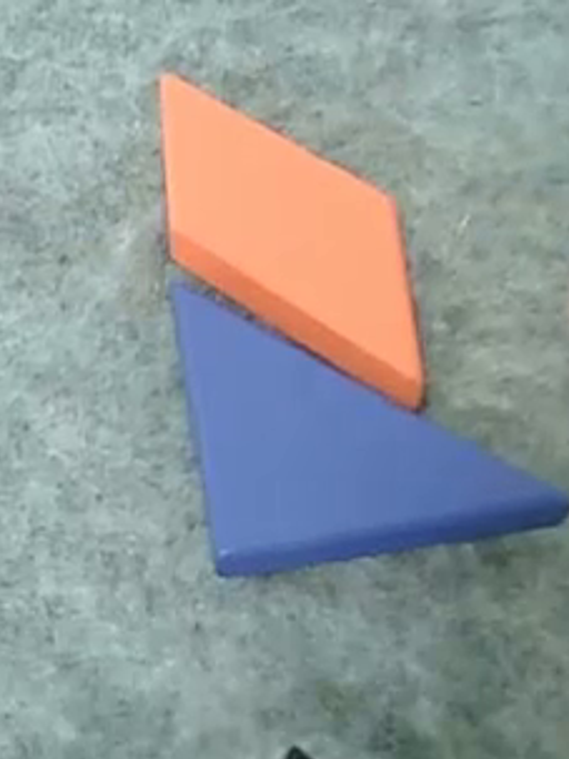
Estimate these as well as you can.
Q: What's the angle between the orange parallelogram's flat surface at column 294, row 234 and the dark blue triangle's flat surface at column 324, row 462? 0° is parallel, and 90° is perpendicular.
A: 3 deg
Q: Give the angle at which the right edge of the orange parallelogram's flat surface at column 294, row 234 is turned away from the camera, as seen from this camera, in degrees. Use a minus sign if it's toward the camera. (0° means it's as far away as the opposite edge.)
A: 2
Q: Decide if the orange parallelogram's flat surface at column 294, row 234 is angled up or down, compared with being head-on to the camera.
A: Up
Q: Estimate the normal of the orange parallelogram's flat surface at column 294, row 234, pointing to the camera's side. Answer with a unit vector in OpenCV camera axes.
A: (0.03, -0.54, -0.84)
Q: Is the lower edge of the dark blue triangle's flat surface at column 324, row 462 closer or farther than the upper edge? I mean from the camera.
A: Closer
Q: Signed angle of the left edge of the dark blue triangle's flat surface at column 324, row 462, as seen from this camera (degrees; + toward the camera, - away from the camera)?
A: 3
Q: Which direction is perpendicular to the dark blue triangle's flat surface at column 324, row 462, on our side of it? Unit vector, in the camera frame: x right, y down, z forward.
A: (0.01, -0.49, -0.87)
